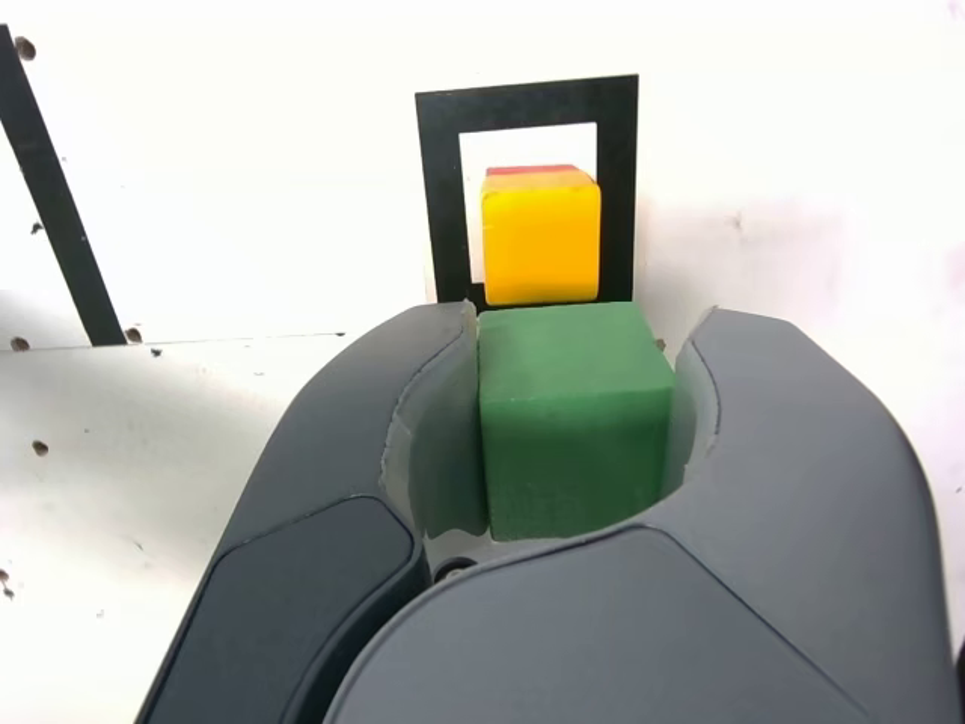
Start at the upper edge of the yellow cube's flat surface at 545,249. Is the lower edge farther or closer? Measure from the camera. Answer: Farther
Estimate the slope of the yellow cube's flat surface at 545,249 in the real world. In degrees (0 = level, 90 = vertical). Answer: 3°
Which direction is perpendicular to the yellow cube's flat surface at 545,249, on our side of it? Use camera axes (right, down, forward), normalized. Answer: [-0.04, 0.47, -0.88]
